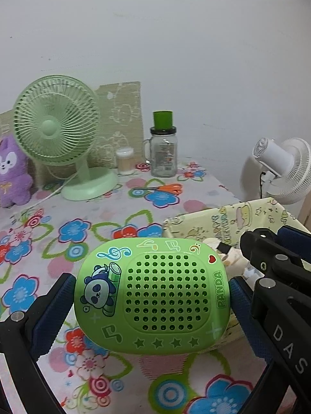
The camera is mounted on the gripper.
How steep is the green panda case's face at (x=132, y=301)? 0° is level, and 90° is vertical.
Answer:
15°
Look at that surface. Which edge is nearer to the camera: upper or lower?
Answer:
The lower edge
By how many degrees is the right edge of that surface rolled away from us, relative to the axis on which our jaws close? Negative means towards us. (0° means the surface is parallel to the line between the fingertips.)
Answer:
-1
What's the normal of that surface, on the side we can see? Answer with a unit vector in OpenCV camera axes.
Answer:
(0.02, -0.65, -0.76)
